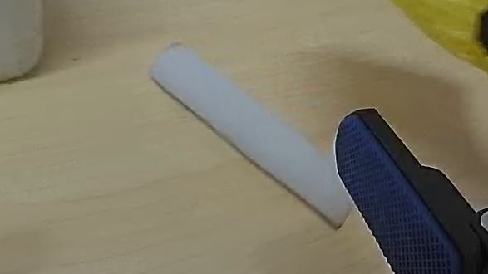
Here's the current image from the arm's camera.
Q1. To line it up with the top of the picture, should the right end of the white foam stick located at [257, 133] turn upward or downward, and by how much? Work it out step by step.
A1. Ends: right [354, 208]; left [160, 55]
Result: Turn it 38 deg up

